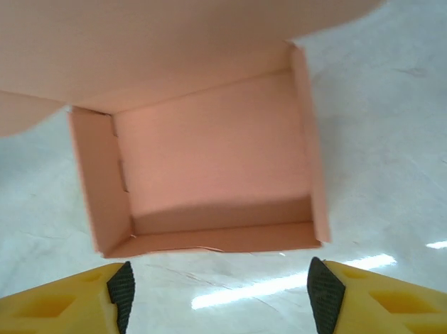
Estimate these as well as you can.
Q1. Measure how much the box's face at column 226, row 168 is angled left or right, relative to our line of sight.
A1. 17 degrees left

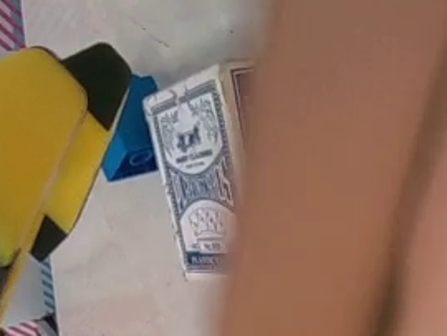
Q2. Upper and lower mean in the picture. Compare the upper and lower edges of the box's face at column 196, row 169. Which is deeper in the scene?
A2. the lower edge

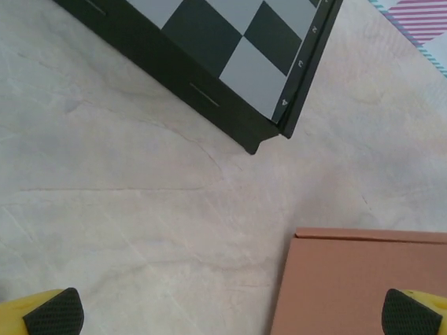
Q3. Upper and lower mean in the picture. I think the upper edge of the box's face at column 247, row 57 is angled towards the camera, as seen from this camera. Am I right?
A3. no

